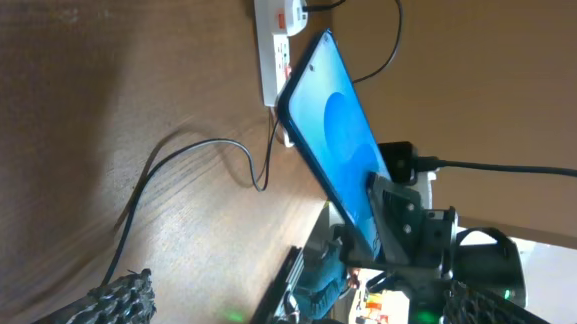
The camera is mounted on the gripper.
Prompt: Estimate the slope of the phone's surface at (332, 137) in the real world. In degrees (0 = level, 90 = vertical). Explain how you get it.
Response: Normal (right, down, forward): (0.81, -0.03, -0.59)
Up: (0.93, 0.10, -0.35)
Result: 17 deg

